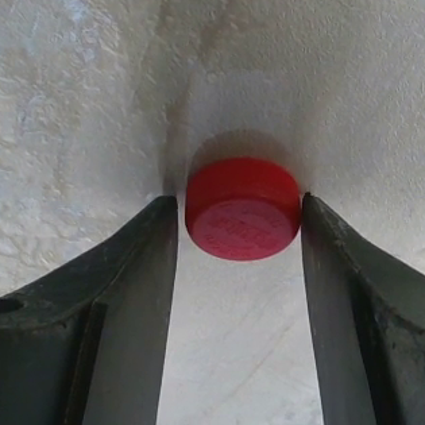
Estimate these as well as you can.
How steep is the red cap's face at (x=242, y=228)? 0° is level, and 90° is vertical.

1°

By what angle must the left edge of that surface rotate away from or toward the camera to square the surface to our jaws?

Turn it 1° away from the camera

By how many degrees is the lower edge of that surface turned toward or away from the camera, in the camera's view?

52° away

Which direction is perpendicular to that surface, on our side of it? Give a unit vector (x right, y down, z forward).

x=-0.02, y=0.77, z=-0.64

